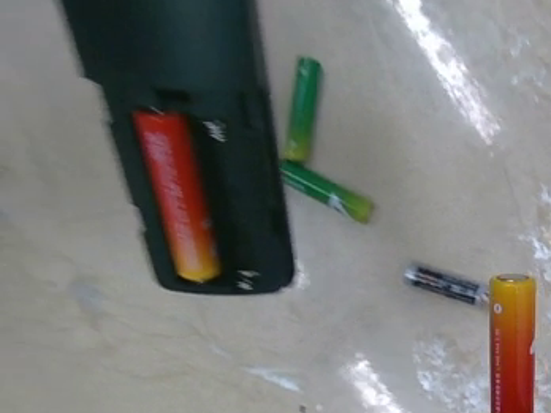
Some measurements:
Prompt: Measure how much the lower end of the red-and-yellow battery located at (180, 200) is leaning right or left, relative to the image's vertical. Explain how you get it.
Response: Ends: lower (200, 282); upper (159, 111)
Result: 14 deg right

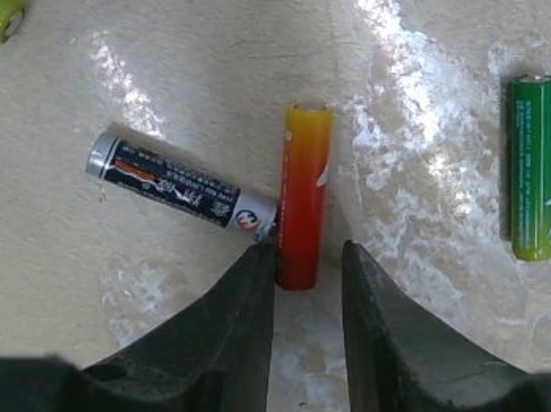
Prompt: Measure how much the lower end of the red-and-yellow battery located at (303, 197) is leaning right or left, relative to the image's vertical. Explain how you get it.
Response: Ends: lower (297, 290); upper (310, 104)
Result: 4 deg left

